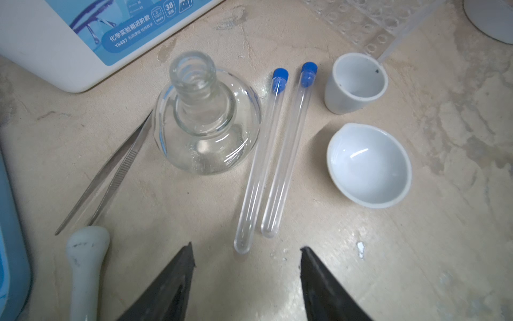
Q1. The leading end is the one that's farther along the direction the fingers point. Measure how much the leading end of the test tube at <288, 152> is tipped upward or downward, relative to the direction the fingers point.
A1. 50 deg up

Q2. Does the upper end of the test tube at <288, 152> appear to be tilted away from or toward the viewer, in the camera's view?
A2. away

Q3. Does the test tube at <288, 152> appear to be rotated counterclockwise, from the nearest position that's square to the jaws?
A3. no

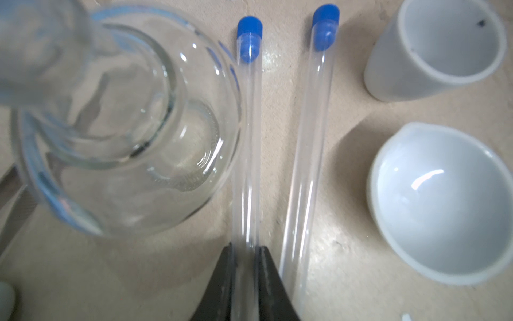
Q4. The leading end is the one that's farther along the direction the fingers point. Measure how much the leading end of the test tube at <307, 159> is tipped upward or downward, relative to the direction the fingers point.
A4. 57 deg up

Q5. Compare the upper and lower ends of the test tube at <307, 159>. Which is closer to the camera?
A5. lower

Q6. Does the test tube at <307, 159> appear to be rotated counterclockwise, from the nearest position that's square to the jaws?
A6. no

